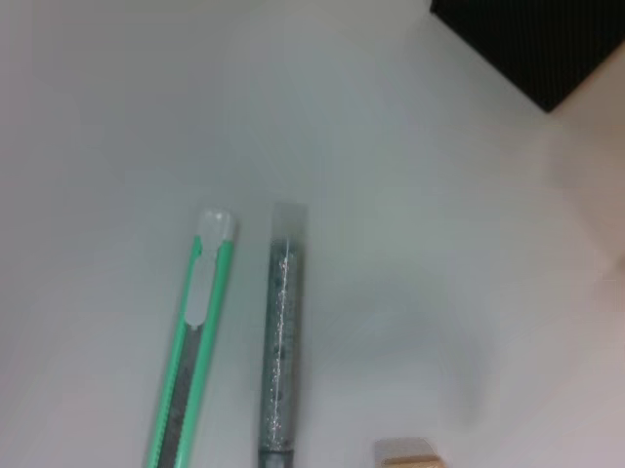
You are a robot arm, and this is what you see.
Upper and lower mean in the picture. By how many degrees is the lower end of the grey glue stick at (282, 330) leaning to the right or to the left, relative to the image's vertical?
Left by 3°
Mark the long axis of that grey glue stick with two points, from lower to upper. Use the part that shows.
(276, 467) and (288, 203)
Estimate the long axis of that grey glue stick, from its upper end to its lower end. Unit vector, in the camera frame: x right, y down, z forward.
x=-0.03, y=0.96, z=-0.27
